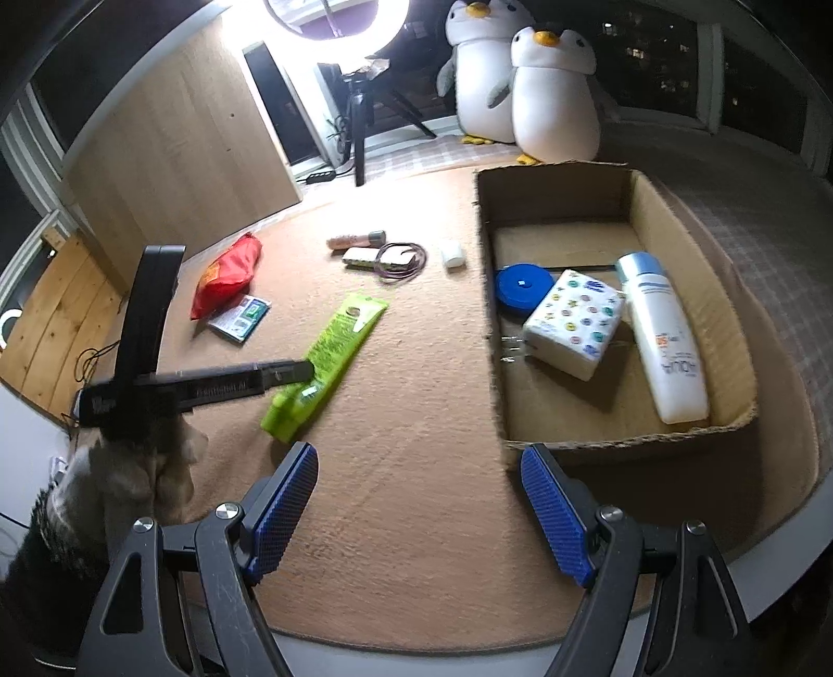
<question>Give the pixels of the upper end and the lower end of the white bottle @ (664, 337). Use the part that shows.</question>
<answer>(633, 252) and (683, 426)</answer>
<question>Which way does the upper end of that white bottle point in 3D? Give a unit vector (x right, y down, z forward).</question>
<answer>(0.14, -0.83, 0.54)</answer>
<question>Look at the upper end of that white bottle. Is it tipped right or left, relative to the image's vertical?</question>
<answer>left</answer>
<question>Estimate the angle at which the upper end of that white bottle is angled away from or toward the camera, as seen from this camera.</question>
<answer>away by 32°</answer>
